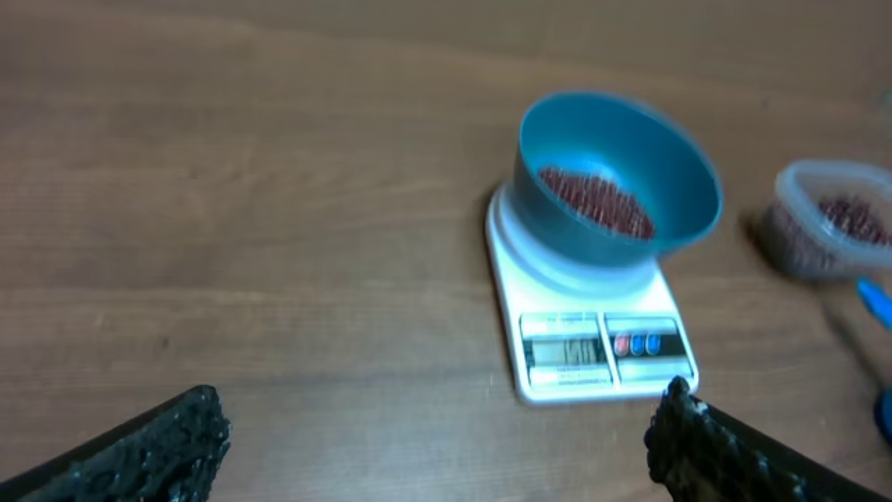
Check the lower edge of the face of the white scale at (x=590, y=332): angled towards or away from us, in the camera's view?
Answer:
Towards us.
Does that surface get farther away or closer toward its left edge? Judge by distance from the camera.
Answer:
Closer.
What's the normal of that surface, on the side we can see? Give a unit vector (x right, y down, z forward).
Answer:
[0.21, -0.44, -0.87]
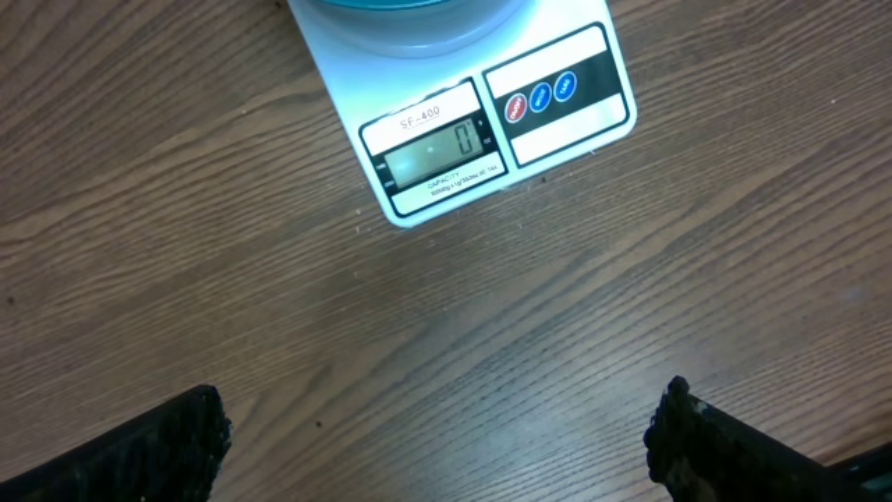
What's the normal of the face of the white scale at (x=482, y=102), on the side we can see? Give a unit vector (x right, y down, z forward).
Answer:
[0.04, 0.27, -0.96]
